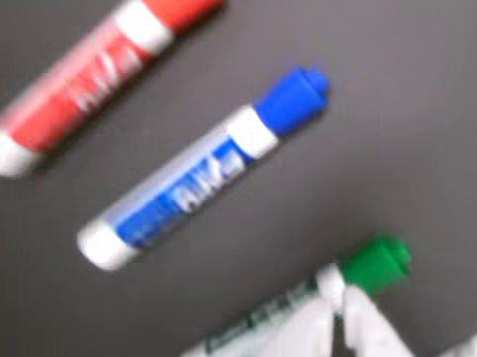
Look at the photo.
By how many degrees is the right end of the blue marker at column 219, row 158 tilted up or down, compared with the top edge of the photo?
up by 37°
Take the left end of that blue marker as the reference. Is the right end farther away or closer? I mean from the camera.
closer
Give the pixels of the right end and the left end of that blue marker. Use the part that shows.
column 325, row 77 and column 87, row 260
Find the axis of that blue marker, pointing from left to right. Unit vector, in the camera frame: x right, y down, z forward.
(0.73, -0.54, -0.42)
